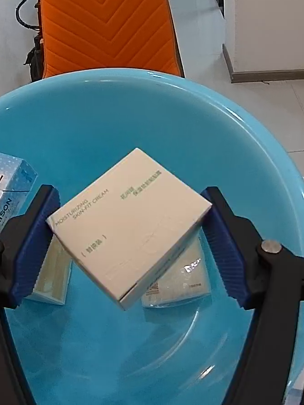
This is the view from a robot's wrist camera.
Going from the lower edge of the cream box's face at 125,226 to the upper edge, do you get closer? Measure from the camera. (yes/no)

No.

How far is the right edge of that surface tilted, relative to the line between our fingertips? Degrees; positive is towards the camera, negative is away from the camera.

4

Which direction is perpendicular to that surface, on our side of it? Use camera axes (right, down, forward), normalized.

[0.00, -0.44, -0.90]

